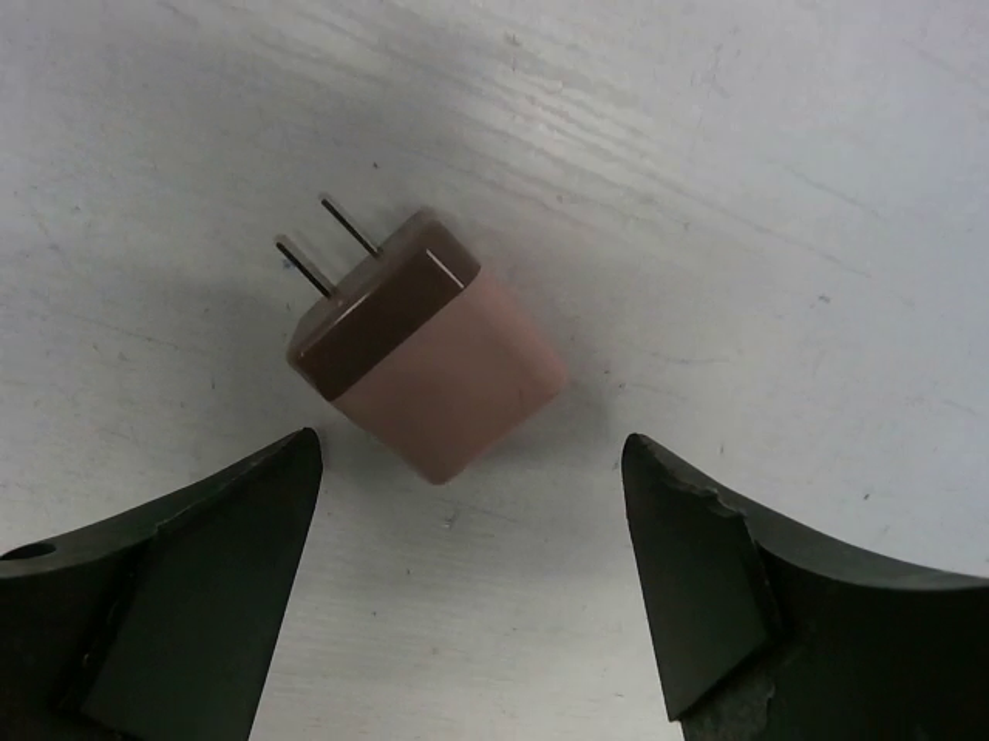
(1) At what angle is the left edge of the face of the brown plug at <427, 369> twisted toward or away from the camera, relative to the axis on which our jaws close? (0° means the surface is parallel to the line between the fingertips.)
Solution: 10° toward the camera.
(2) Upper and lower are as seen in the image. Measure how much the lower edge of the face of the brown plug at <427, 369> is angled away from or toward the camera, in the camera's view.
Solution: 24° away from the camera.
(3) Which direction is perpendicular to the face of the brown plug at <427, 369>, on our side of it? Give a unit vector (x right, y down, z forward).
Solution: (0.17, 0.41, -0.90)
